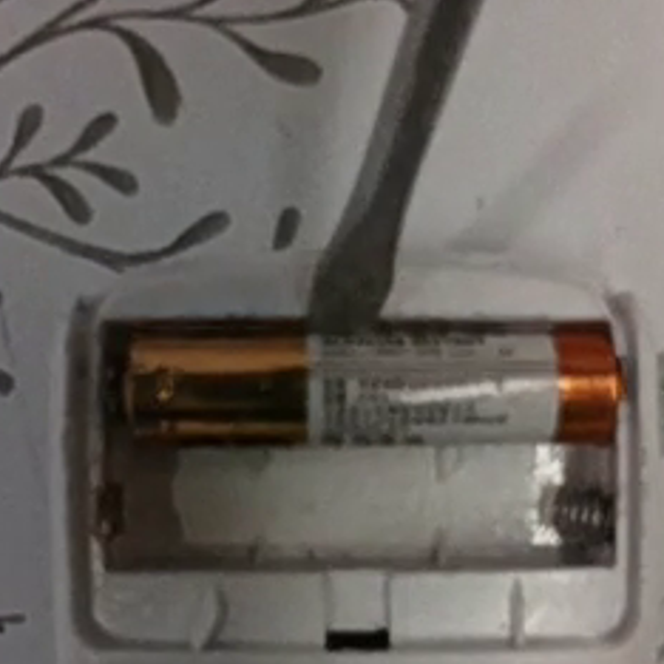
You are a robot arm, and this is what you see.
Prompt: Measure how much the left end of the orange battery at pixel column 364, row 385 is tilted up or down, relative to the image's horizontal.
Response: Up by 1 deg.

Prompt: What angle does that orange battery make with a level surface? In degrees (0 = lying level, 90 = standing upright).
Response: 10 deg.

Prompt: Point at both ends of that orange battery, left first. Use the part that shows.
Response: column 106, row 380 and column 623, row 393

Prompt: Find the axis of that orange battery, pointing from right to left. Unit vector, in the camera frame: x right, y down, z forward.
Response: (-1.00, -0.02, 0.01)

